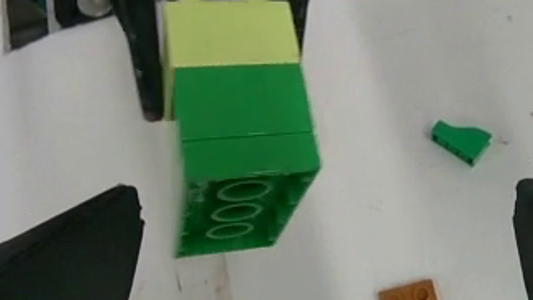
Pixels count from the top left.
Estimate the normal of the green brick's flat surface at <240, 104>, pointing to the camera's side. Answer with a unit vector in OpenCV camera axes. [0.13, -0.43, -0.89]
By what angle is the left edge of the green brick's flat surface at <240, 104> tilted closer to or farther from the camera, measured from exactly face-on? Closer to the camera by 7°
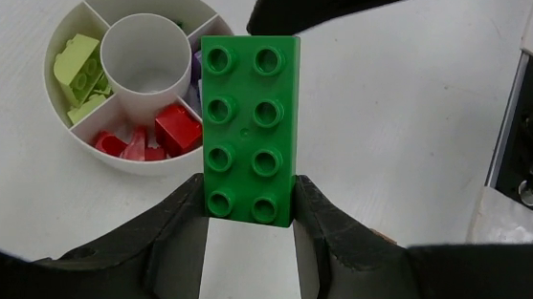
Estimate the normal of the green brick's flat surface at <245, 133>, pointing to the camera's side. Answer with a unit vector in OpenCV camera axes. [-0.16, 0.18, -0.97]
